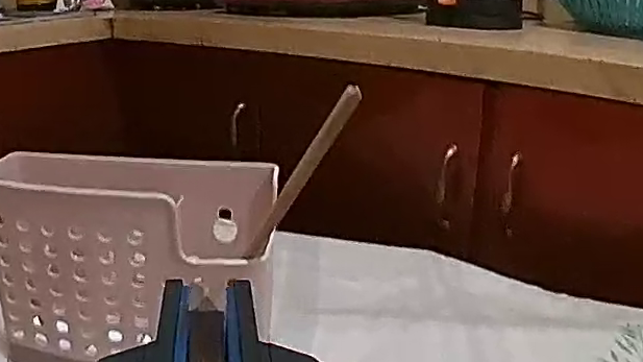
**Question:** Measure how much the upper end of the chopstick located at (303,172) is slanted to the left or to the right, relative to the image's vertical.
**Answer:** to the right by 32°

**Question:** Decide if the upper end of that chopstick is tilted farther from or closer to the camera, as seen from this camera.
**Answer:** closer to the camera

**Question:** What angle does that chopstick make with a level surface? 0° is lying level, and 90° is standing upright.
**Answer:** 58°

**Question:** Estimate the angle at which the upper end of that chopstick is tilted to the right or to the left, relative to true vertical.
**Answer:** to the right by 27°

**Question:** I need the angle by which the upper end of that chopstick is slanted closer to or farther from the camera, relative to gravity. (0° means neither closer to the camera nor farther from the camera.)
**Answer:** closer to the camera by 20°

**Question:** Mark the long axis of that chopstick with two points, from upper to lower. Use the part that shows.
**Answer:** (357,86) and (248,257)

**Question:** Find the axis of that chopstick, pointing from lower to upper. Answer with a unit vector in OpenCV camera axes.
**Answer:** [0.47, -0.70, -0.54]

